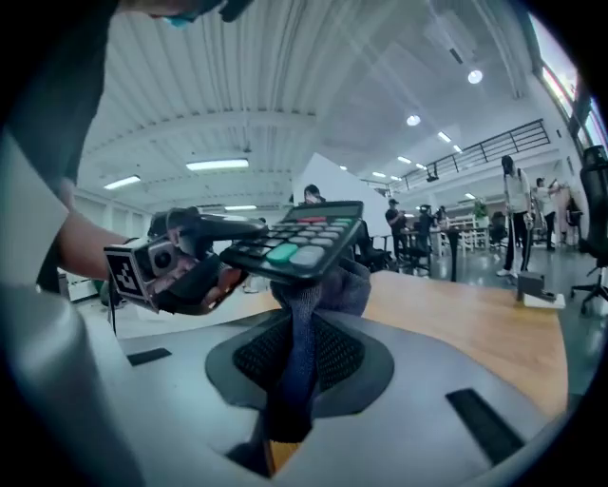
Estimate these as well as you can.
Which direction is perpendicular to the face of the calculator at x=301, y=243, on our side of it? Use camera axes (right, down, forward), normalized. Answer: (-0.21, -0.84, -0.50)
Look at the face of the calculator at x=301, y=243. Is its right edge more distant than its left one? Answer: no
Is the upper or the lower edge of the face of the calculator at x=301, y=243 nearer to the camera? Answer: the lower edge
